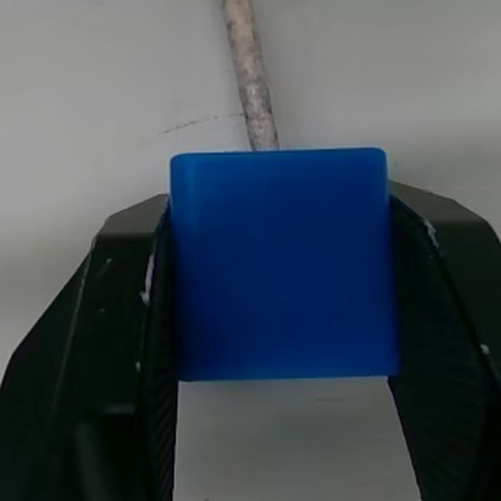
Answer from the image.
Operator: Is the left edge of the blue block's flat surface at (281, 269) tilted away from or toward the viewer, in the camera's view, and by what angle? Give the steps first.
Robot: Normal (right, down, forward): (0.06, 0.00, -1.00)
Result: 6 degrees toward
